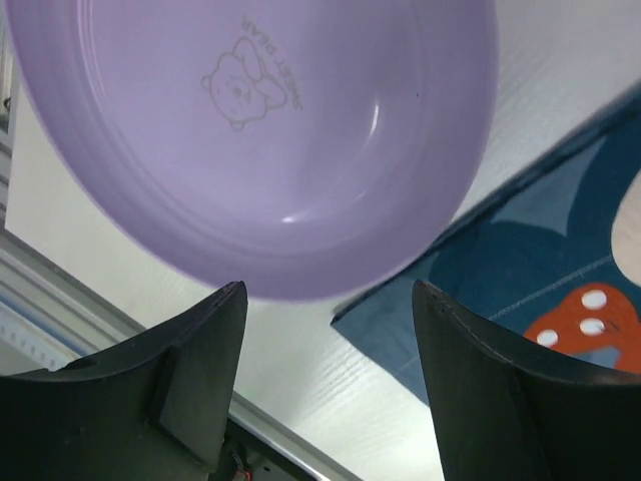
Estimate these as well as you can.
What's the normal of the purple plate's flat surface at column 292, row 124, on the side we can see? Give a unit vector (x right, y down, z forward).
(-0.32, 0.50, -0.80)
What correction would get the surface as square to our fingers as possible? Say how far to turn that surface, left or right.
Turn it 18° right.
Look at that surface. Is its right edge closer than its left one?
Yes.
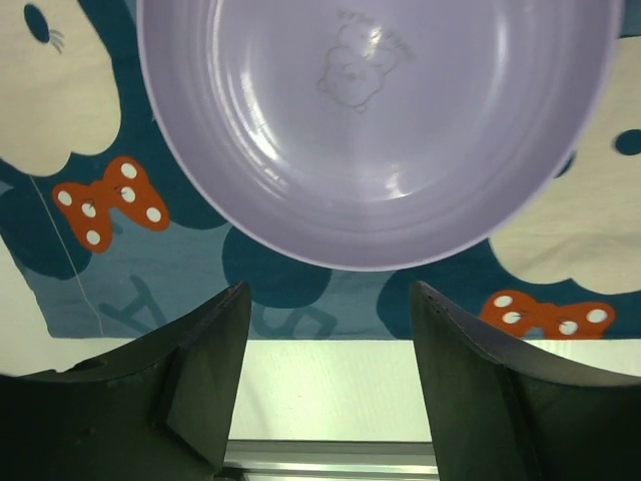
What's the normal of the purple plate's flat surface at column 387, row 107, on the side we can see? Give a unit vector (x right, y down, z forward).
(-0.18, 0.46, -0.87)
